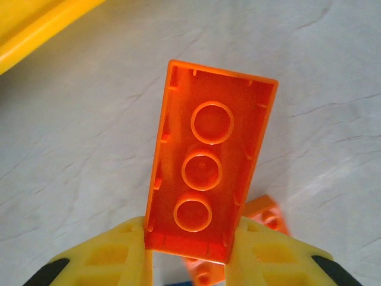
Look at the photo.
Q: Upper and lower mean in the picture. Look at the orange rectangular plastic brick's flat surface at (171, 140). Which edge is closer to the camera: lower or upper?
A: Upper
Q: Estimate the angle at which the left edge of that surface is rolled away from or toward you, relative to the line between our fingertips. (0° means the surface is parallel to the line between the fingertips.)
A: Away by 1°
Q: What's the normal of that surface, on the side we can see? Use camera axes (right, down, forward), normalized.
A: (0.00, 0.19, -0.98)
